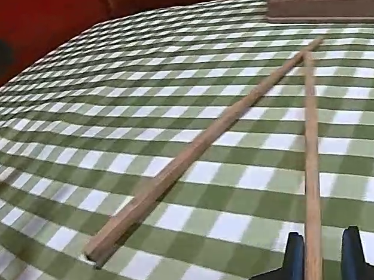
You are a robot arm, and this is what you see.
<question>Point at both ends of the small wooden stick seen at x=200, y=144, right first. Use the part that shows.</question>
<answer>x=321, y=37 and x=89, y=259</answer>
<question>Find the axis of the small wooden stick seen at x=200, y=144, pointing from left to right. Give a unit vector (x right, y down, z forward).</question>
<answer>[0.63, -0.56, 0.54]</answer>
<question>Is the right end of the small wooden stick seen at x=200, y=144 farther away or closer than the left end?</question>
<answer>Farther away</answer>
